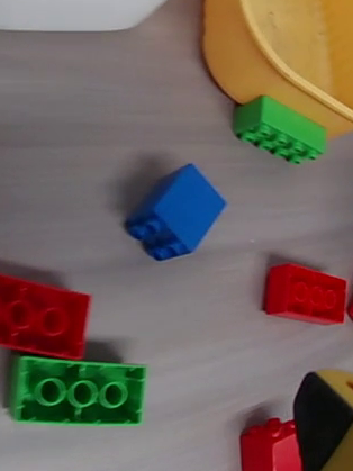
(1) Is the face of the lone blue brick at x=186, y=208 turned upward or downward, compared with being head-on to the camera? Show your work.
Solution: Normal (right, down, forward): [0.56, -0.17, -0.81]
Result: Up.
